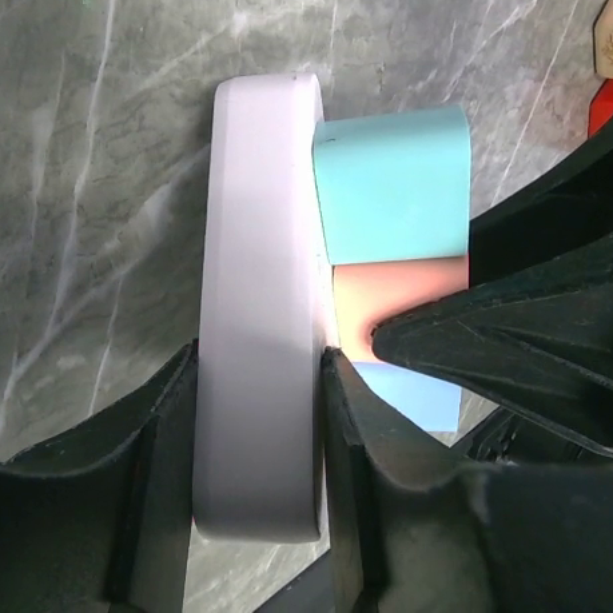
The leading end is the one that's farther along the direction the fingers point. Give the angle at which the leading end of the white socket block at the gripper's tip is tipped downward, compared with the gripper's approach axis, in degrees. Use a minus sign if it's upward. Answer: -23
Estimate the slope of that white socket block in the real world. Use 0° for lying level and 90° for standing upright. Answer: 30 deg
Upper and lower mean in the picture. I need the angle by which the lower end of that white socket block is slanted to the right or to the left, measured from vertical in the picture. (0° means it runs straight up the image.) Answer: 1 deg left
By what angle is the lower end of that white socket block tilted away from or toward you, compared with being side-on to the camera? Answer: 18 deg toward
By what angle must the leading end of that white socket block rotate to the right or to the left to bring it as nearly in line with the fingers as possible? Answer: turn it 1 deg right
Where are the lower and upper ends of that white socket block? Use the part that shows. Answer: <258, 541> and <265, 72>
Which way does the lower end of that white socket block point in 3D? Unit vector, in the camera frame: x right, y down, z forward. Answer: x=0.01, y=0.97, z=-0.26
